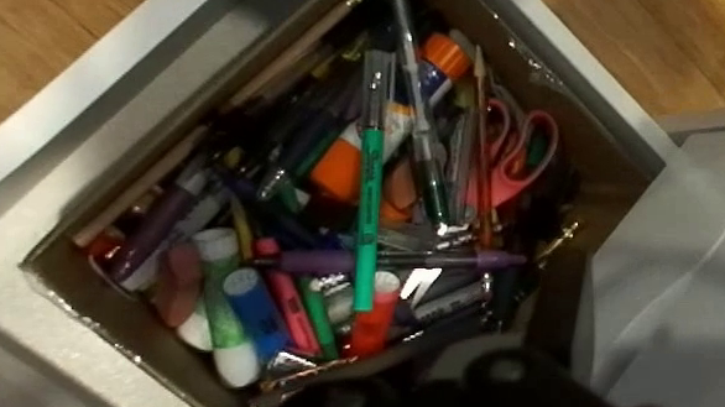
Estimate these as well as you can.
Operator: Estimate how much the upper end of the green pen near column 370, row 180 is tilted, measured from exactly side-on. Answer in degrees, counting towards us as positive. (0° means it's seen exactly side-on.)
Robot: -7
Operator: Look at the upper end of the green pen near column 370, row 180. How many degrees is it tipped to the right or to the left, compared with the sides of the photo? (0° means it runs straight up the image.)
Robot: right by 3 degrees
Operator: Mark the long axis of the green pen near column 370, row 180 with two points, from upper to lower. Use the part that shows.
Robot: column 378, row 49 and column 362, row 311
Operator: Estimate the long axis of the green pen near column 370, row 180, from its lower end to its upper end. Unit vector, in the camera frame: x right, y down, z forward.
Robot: (0.05, -0.99, 0.09)
